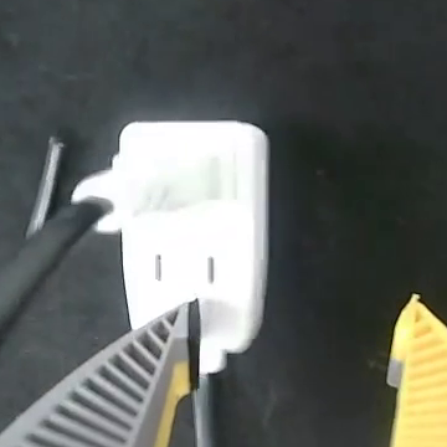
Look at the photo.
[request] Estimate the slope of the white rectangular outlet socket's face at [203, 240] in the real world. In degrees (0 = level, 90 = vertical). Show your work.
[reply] Normal (right, down, forward): x=-0.16, y=0.11, z=-0.98
Up: x=-0.11, y=0.06, z=-0.99
Result: 4 degrees
